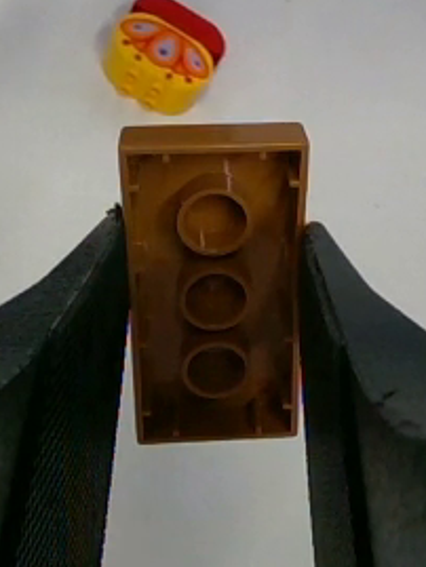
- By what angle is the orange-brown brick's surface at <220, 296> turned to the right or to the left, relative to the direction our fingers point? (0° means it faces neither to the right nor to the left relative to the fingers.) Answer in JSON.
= {"direction": "right", "degrees": 5}
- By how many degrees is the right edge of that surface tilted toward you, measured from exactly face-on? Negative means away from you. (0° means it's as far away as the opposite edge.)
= -2
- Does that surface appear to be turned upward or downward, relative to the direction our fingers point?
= Up.
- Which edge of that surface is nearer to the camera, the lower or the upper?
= Upper.
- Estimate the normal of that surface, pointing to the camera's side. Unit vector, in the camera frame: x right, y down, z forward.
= (0.03, 0.53, -0.85)
